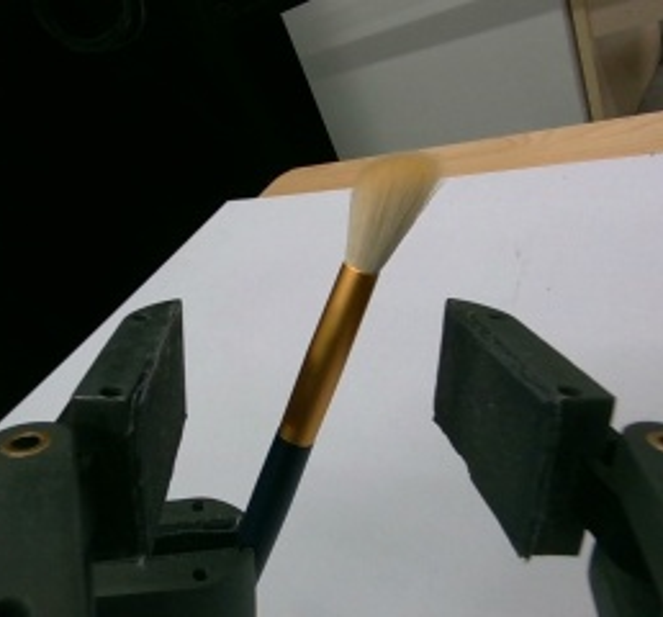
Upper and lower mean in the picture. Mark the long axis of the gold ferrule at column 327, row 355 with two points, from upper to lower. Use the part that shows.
column 360, row 268 and column 293, row 443
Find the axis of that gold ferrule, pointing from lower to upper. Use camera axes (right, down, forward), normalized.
(0.33, -0.90, -0.30)
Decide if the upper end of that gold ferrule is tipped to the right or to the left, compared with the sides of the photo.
Right.
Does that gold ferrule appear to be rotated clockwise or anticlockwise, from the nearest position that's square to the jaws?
Clockwise.
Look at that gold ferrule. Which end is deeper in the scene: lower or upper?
Lower.
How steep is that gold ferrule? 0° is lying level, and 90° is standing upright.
44°.
